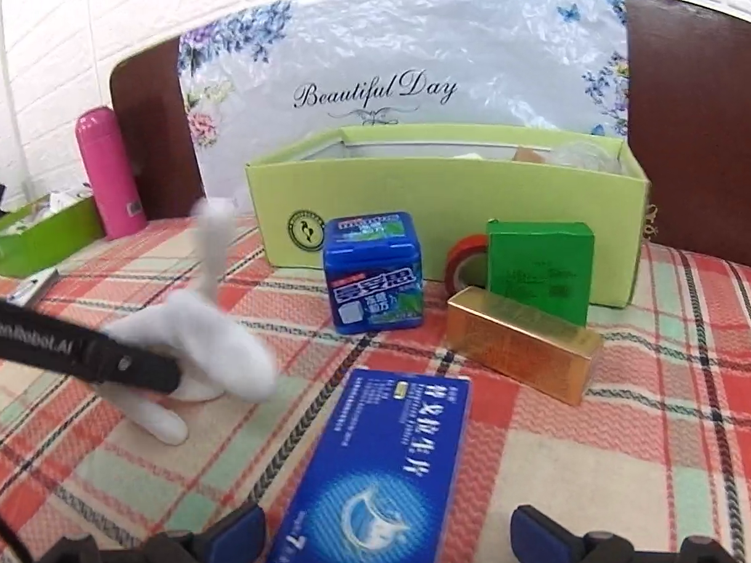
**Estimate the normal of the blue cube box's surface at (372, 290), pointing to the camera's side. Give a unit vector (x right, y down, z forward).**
(0.02, 0.45, -0.89)

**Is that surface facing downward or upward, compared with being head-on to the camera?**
Downward

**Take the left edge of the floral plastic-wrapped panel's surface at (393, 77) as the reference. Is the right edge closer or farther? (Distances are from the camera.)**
Closer

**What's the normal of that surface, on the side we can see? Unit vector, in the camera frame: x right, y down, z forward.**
(-0.38, 0.41, -0.83)

